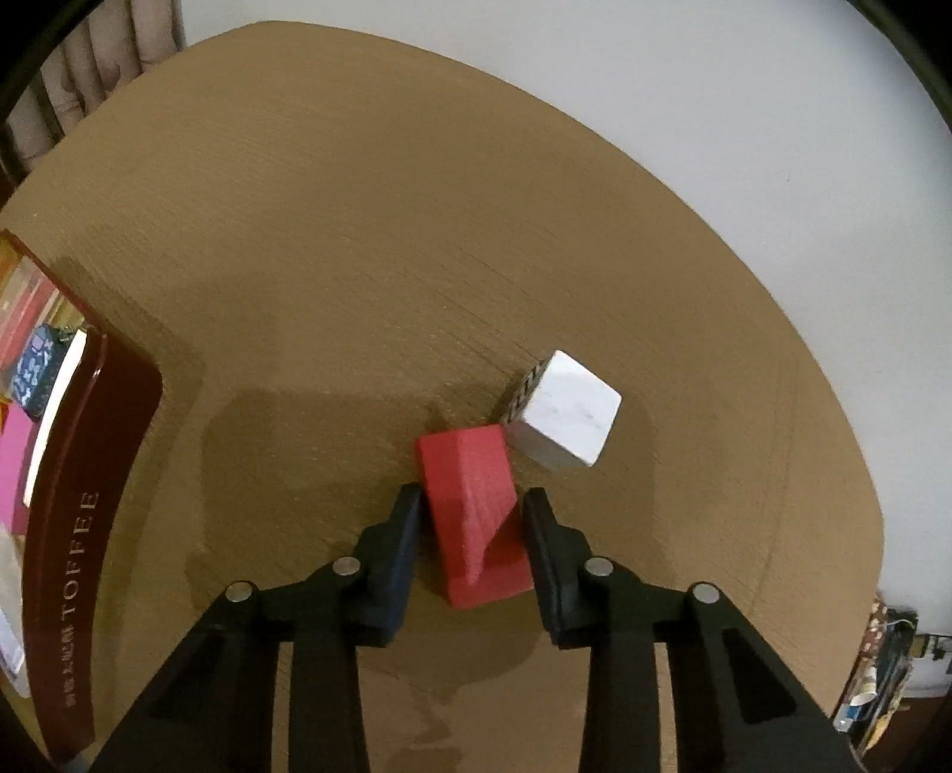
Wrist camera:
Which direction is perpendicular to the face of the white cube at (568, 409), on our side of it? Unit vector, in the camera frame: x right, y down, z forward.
(0.22, -0.26, -0.94)
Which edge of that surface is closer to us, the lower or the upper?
The lower edge.
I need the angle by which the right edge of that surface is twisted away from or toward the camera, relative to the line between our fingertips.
Away from the camera by 12°.
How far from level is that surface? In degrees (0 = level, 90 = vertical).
3°.
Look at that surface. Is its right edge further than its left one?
Yep.
